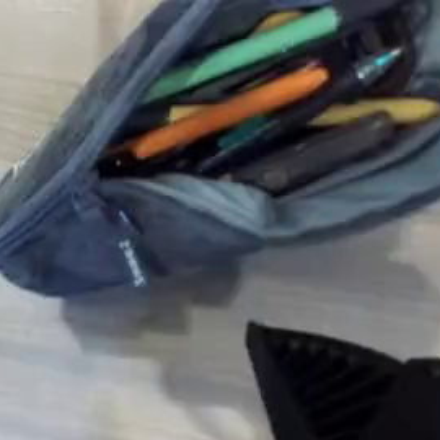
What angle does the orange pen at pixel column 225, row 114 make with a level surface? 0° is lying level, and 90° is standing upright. 8 degrees
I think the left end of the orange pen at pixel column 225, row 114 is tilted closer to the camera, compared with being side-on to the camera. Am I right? no
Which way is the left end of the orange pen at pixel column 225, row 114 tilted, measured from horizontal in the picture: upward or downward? down
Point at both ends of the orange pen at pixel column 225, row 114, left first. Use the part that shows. column 131, row 152 and column 328, row 73
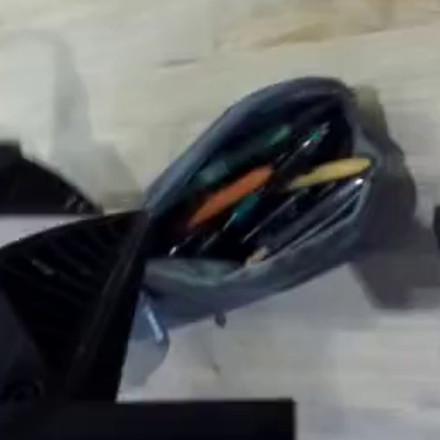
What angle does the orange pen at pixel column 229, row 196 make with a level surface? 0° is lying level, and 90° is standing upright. 2 degrees
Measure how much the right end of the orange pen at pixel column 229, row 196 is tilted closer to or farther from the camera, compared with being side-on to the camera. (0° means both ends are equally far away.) 20 degrees closer
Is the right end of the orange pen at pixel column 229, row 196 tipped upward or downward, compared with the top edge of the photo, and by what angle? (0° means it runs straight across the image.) 34 degrees up
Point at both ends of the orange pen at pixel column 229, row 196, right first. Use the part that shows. column 272, row 168 and column 186, row 224
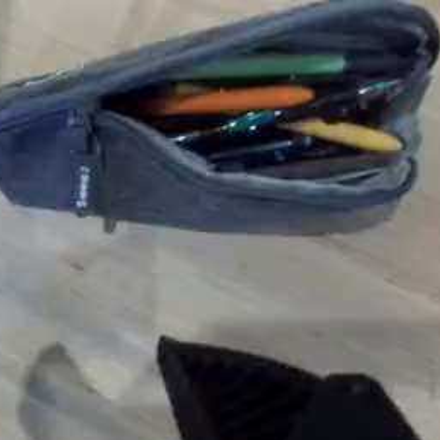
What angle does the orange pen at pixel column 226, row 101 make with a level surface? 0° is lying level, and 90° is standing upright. 2 degrees
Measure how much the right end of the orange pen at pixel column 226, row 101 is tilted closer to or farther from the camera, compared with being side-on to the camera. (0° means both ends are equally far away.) 0 degrees
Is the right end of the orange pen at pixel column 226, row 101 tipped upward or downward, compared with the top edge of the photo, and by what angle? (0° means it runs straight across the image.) 4 degrees up
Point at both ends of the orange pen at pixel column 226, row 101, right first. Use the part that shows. column 313, row 94 and column 147, row 107
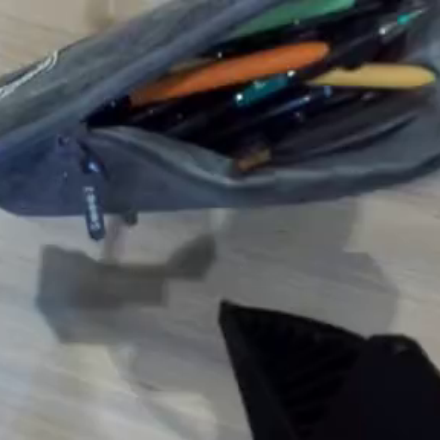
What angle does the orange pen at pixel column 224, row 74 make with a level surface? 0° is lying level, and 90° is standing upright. 4 degrees
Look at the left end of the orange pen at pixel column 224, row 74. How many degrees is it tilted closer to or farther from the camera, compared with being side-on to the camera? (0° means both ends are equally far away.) 2 degrees farther
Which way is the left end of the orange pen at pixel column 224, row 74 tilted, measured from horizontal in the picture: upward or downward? down
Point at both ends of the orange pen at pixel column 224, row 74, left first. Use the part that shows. column 130, row 98 and column 329, row 47
